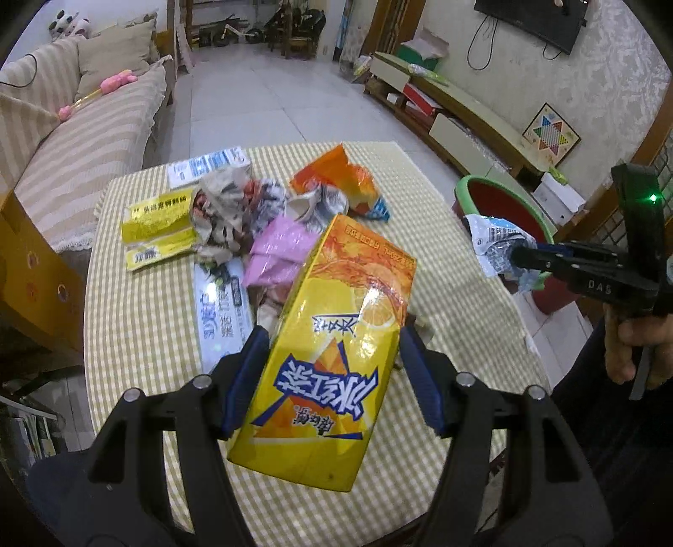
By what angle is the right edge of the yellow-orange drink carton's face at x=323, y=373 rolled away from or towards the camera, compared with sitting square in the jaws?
15° away from the camera
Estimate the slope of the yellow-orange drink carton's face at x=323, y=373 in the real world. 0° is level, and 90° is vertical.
6°
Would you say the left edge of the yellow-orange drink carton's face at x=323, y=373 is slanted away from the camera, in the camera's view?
no
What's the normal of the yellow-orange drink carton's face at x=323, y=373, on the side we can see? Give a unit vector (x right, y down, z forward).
(0.27, -0.45, -0.85)
